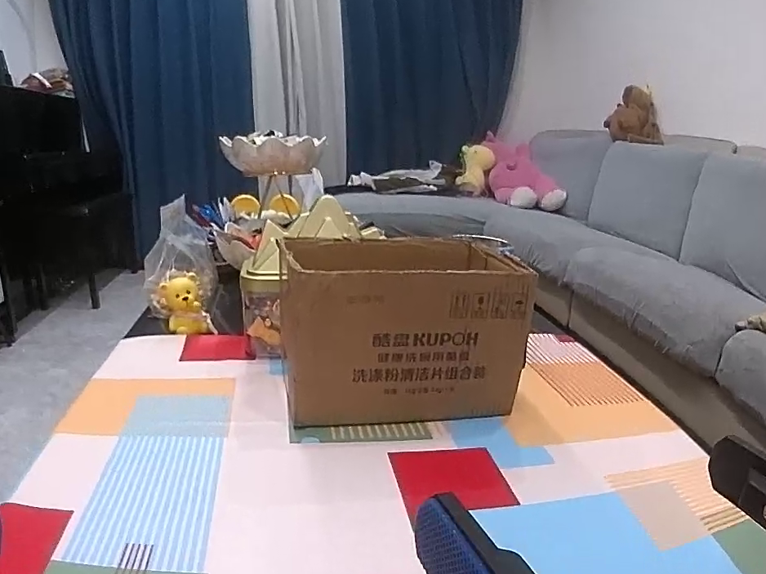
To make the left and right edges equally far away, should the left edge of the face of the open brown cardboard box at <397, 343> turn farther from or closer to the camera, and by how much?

turn it 18 deg farther from the camera

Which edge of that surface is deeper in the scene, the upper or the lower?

lower

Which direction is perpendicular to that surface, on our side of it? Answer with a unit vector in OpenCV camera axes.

(0.26, 0.30, -0.92)

